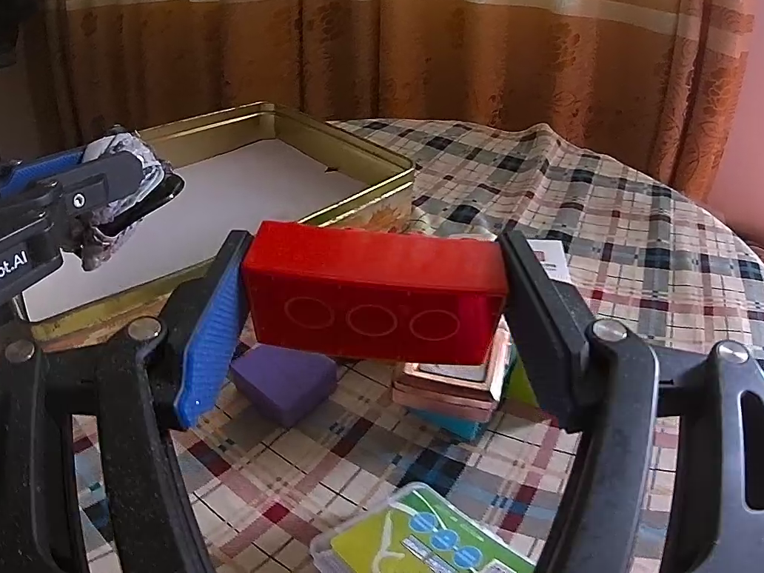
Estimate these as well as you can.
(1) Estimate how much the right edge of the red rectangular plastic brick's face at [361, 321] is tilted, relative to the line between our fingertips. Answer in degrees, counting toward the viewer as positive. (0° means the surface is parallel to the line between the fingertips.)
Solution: 8
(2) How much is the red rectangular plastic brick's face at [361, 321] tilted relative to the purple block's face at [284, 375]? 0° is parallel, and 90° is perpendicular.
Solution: 89 deg
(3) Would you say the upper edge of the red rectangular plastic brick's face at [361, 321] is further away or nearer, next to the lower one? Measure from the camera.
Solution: nearer
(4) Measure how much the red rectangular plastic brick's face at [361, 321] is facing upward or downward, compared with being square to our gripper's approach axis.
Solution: down by 5 deg
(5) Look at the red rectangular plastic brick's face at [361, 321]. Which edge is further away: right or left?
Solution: left
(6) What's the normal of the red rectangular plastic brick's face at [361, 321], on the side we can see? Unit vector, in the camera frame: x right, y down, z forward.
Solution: [-0.12, 0.64, -0.76]
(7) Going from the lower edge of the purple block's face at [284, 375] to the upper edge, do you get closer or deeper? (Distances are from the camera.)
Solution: deeper
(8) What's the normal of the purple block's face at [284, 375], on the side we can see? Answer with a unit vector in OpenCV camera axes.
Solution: [0.05, -0.75, -0.66]
